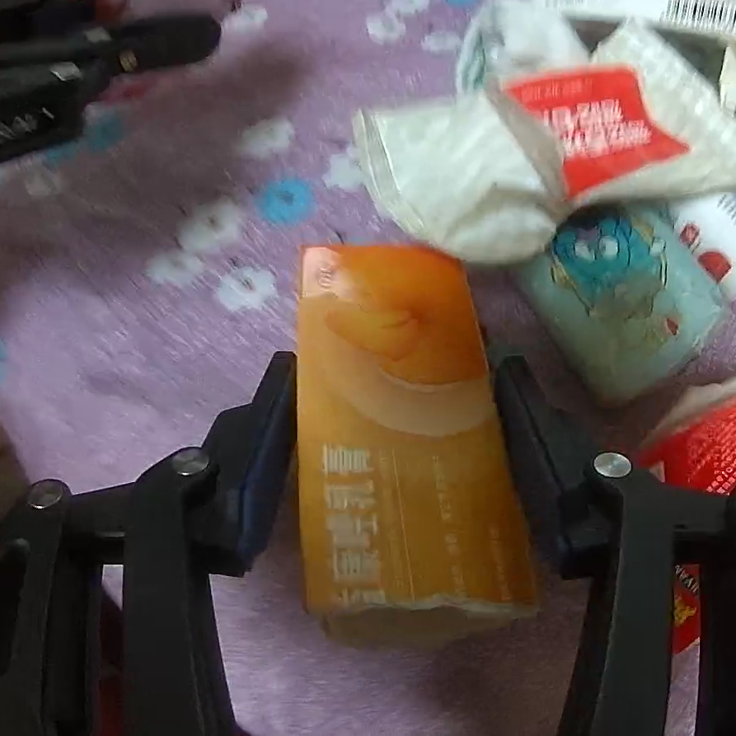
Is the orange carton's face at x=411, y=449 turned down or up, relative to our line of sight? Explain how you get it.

Normal (right, down, forward): x=0.03, y=-0.52, z=-0.85
Result: up

